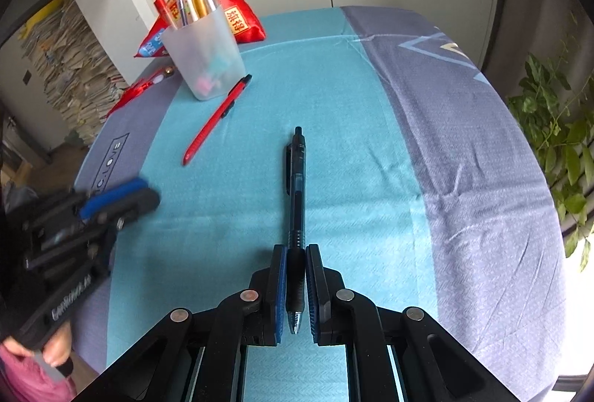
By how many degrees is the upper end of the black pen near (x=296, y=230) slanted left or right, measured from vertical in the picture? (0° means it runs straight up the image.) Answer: 0°
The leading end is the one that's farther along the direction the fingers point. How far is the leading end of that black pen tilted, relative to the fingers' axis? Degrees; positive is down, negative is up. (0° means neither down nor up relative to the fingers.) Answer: -44
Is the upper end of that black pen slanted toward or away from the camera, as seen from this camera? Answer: away
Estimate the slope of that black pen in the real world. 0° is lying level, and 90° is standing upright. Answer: 2°
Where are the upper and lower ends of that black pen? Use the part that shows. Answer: (x=295, y=127) and (x=296, y=333)
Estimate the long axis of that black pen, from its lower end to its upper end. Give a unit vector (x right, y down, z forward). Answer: (-0.01, -0.88, 0.48)
